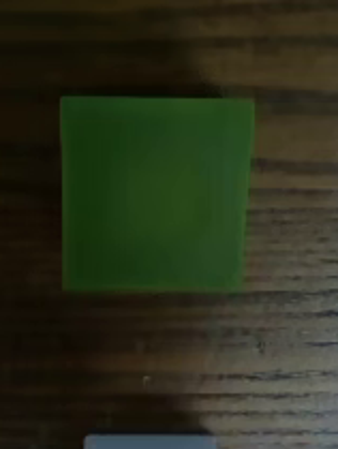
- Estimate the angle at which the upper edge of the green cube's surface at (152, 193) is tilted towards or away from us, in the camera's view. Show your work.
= Normal (right, down, forward): [0.08, 0.12, -0.99]
Result: 4° towards us
